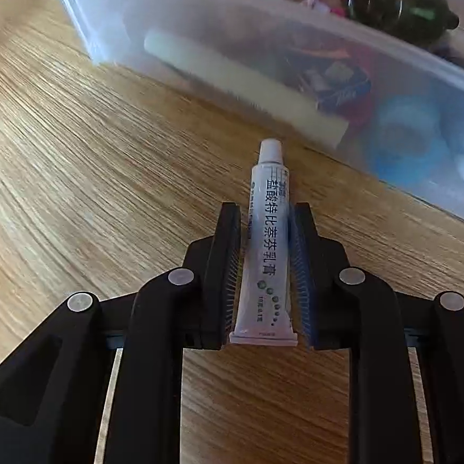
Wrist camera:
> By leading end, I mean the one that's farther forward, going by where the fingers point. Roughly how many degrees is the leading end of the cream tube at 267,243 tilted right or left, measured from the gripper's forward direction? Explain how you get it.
Ends: upper 270,139; lower 263,345
Axis, lower to upper (right, down, forward): [0.09, -0.90, 0.44]
Fingers: [0.08, -0.53, 0.84]
Result: Right by 3°
